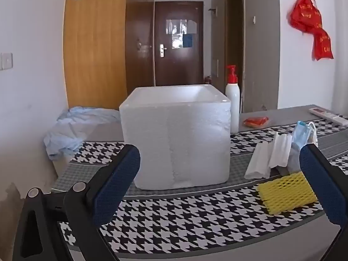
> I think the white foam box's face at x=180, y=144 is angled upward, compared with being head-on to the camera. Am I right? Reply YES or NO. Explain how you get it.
Normal (right, down, forward): (0.04, 0.39, -0.92)
Result: NO
